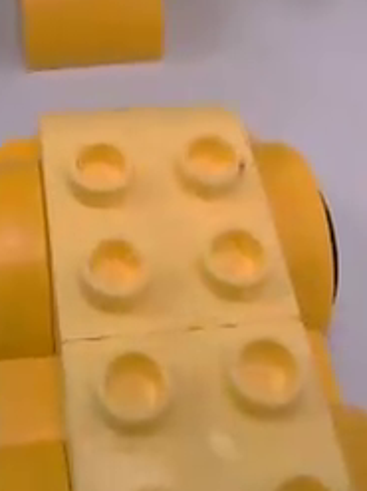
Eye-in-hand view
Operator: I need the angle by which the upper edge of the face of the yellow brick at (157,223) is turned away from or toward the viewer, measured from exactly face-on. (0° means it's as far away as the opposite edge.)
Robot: 33° away.
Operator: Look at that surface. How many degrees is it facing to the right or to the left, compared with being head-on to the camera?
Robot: 7° right.
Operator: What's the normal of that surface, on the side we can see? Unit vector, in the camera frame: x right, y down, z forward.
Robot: x=0.13, y=-0.52, z=-0.84
